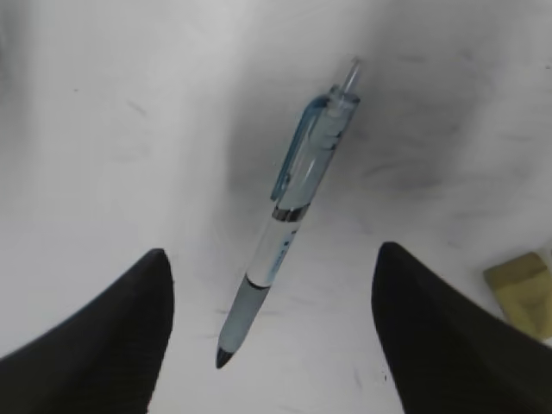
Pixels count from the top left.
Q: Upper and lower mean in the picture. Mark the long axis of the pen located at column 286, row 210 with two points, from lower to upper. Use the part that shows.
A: column 220, row 369 and column 351, row 56
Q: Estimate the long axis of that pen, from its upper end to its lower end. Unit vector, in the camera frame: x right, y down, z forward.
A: [-0.33, 0.82, 0.46]
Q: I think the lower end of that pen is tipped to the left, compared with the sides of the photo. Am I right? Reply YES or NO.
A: YES
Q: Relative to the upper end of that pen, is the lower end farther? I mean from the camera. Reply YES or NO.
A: YES
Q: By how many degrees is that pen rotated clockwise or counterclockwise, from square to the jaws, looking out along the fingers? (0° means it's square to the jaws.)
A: 19 deg clockwise
